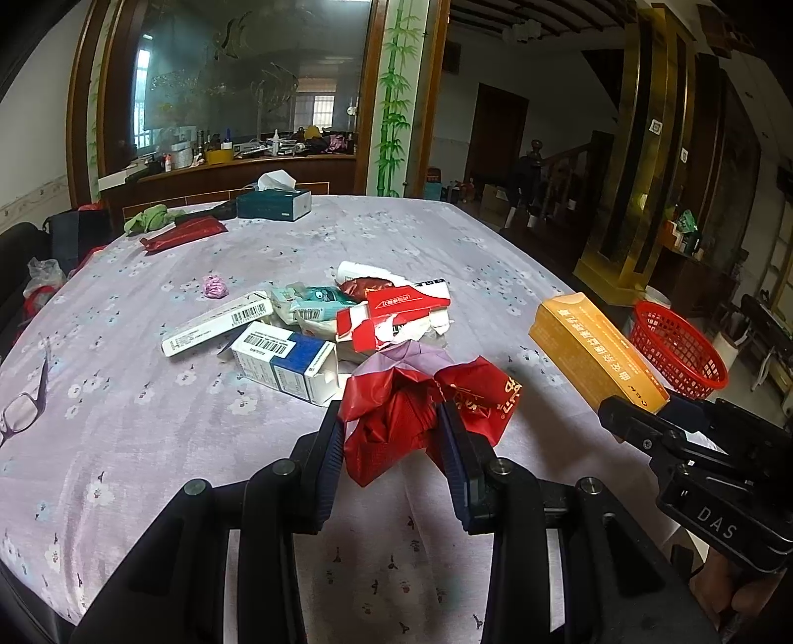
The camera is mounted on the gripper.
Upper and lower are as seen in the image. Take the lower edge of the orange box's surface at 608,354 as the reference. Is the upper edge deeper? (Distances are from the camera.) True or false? True.
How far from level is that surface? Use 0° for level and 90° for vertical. 5°.
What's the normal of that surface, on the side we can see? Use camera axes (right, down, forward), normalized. x=0.07, y=-0.77, z=-0.63
